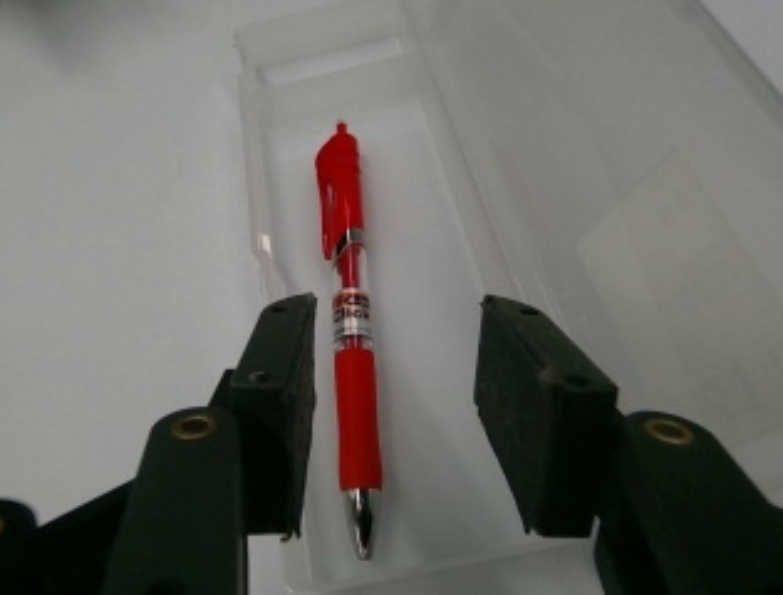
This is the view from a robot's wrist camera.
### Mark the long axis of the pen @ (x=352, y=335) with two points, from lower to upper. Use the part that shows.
(x=368, y=559) and (x=336, y=123)

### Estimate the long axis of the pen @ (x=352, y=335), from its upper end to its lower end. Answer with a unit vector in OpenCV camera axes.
x=0.10, y=0.87, z=-0.48

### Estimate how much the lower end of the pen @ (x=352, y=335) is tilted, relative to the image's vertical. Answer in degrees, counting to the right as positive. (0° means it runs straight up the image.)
4

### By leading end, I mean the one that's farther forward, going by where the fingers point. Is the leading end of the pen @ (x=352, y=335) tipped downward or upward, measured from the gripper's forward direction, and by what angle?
upward by 43°

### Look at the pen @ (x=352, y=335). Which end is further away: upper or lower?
the upper end

